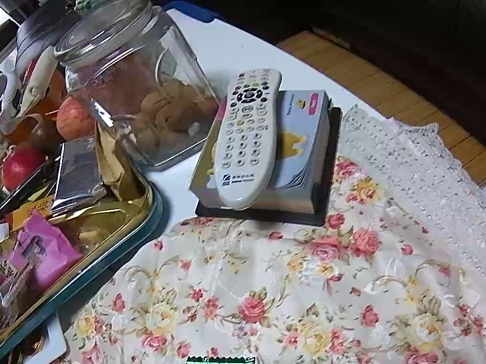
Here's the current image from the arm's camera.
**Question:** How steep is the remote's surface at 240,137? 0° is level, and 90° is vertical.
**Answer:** 3 degrees

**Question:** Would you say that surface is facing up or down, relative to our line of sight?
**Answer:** Up

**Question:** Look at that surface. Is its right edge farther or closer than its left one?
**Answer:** Closer

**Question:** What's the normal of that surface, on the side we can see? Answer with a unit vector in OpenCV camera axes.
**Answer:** (-0.29, -0.62, -0.72)

